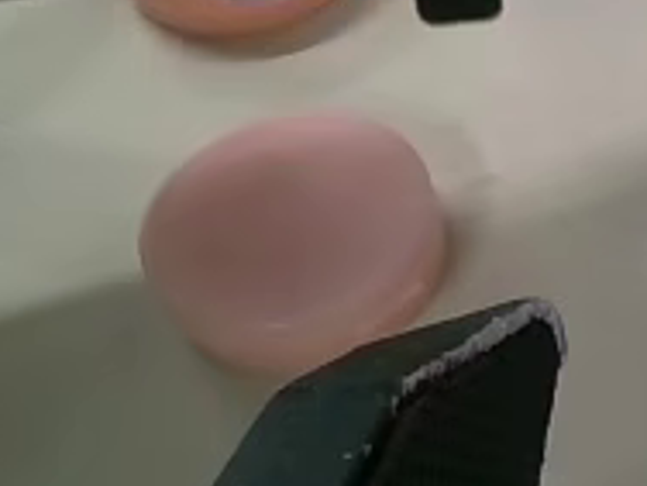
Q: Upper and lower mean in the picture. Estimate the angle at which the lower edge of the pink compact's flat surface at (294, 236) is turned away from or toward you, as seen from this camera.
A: 38° toward
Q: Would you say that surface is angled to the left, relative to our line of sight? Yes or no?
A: yes
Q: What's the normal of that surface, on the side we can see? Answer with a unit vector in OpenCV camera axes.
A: (-0.24, -0.60, -0.77)
